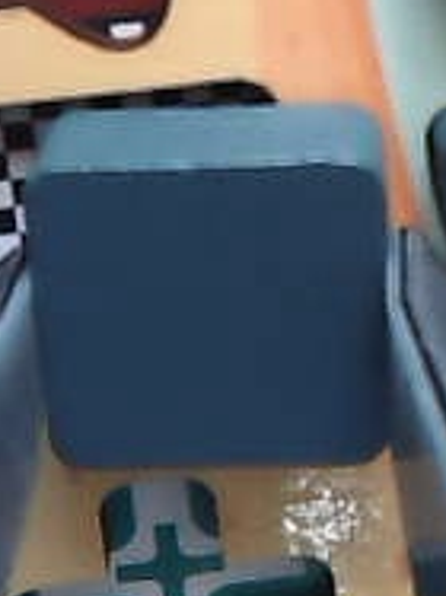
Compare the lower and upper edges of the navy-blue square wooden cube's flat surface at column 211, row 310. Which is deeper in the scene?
the lower edge
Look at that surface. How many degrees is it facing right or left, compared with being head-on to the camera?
left by 4 deg
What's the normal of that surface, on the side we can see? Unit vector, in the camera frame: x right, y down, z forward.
x=-0.05, y=0.48, z=-0.87
